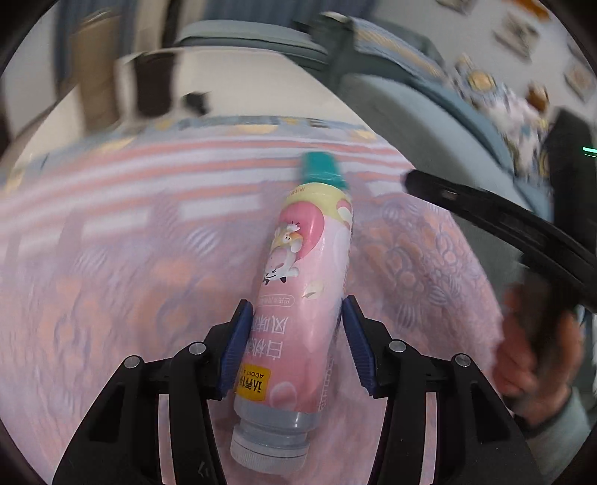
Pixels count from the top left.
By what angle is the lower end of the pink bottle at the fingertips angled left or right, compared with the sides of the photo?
11 degrees left
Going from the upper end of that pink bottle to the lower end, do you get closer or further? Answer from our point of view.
closer
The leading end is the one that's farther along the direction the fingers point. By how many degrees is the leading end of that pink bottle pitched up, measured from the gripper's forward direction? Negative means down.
47
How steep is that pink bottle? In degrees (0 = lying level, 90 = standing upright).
8 degrees
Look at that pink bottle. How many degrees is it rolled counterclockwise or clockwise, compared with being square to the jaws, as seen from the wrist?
14 degrees clockwise
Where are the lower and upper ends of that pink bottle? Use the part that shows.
[263, 472] and [326, 152]
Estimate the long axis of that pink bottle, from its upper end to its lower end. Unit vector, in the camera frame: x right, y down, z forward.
[-0.18, 0.86, -0.47]
